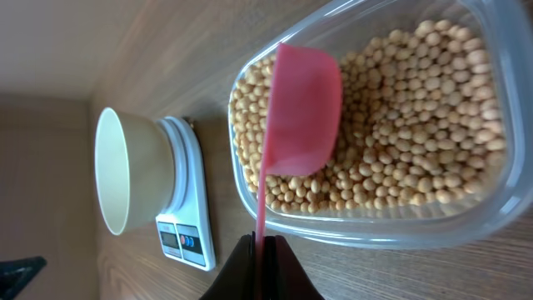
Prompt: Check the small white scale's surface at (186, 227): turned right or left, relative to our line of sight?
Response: left

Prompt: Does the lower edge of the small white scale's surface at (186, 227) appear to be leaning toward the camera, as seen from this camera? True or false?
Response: false

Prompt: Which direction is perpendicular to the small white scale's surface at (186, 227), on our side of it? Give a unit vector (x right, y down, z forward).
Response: [-0.71, 0.15, -0.69]

